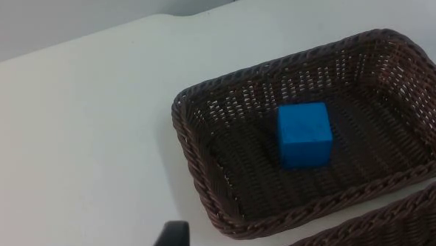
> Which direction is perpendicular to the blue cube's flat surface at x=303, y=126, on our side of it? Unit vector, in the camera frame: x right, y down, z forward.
(-0.08, -0.58, -0.81)
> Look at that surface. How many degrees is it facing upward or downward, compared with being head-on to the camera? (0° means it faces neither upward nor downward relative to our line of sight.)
up by 35 degrees
